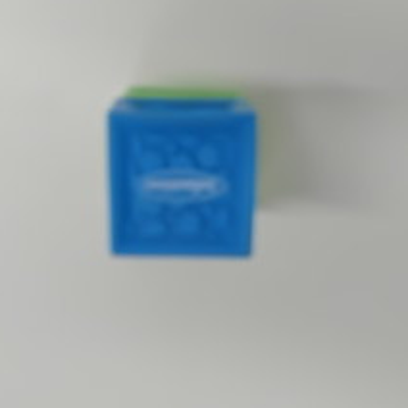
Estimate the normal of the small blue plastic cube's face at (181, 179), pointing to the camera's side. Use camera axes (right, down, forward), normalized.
(0.05, 0.18, -0.98)
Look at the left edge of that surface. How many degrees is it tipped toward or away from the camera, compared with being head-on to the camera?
2° toward the camera
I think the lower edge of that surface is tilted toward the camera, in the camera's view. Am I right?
nope
